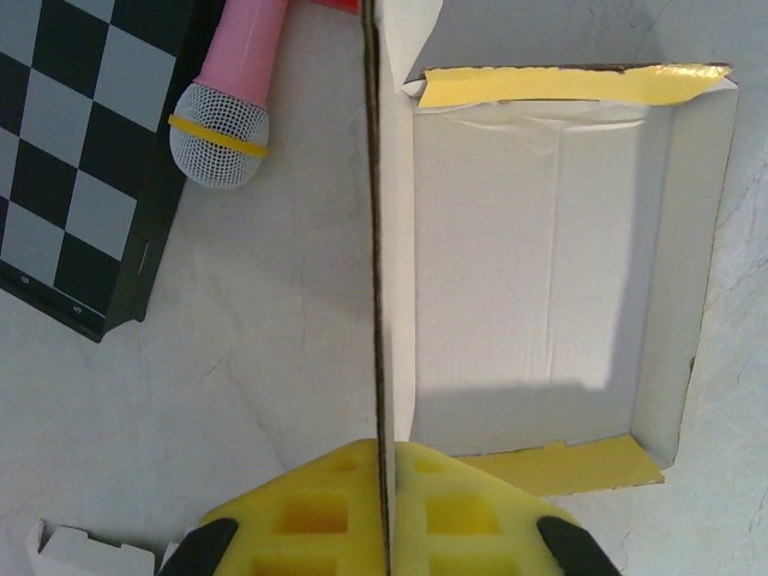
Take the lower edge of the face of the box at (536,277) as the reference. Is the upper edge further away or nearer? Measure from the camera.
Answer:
Nearer
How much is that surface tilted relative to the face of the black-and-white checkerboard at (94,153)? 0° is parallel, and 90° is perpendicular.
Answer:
10°
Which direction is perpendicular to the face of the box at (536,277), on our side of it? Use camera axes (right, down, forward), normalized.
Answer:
[-0.03, 0.27, -0.96]
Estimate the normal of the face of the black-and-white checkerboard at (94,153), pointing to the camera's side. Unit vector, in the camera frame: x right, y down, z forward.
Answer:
[-0.20, 0.27, -0.94]
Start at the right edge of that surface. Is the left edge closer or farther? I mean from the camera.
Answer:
Farther
